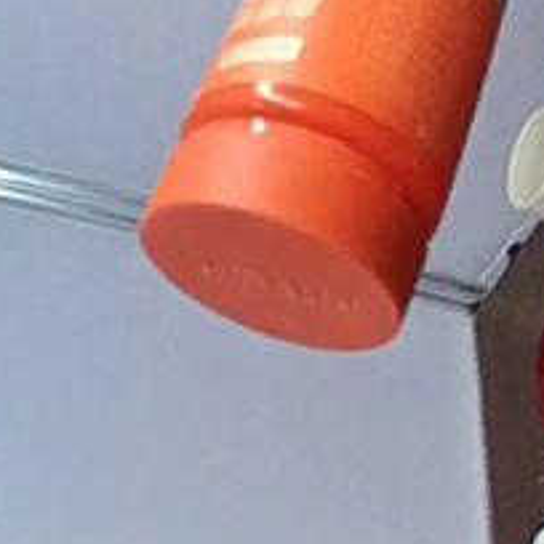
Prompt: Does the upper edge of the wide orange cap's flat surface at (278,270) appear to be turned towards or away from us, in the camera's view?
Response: Towards us

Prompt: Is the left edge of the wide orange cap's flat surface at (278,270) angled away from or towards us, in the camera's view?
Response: Away from us

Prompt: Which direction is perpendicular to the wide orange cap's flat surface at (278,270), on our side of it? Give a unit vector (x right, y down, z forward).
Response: (-0.35, 0.80, -0.48)

